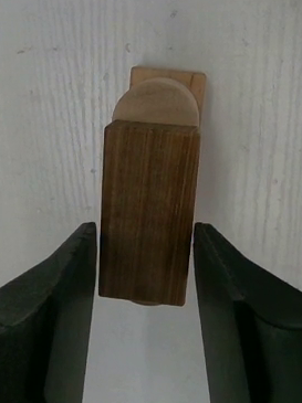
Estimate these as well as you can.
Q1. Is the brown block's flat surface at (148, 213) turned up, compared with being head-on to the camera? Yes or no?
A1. No.

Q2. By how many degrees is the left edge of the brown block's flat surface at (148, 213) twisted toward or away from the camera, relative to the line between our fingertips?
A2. 4° away from the camera.

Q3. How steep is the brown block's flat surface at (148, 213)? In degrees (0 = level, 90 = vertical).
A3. 3°.

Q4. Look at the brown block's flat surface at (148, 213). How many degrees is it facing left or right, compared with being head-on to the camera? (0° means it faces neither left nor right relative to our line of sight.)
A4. 5° left.

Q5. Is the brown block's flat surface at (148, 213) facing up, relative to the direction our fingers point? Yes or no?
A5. Yes.

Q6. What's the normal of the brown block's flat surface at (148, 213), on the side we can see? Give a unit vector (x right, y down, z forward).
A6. x=-0.08, y=0.26, z=-0.96

